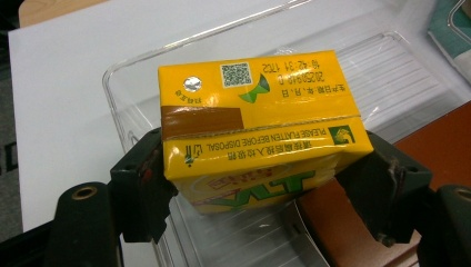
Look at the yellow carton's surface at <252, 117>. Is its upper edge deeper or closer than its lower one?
deeper
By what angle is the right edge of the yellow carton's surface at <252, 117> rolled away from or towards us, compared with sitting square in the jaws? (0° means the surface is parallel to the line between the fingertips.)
away by 2 degrees
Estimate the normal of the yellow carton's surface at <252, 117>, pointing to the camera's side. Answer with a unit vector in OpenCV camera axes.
(0.03, -0.35, -0.94)
